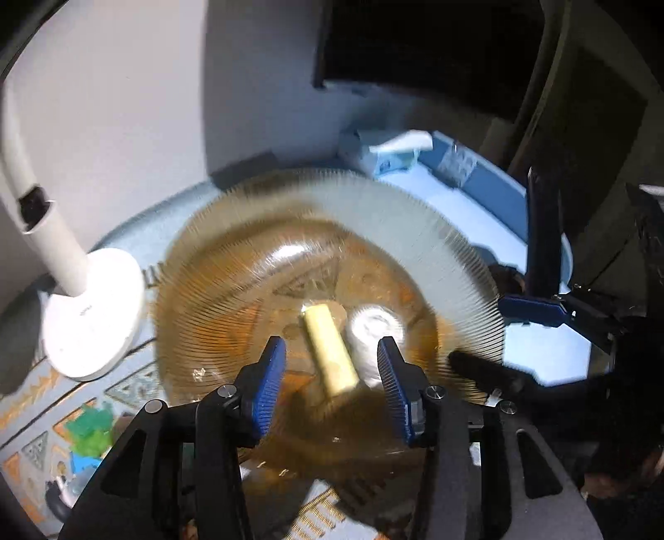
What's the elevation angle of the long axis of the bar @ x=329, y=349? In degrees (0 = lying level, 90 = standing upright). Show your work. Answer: Ends: upper x=313, y=304; lower x=345, y=394
Axis, lower to upper (right, down, forward): (-0.31, -0.75, 0.58)
Up: (0.16, -0.62, -0.77)
Result: 2 deg
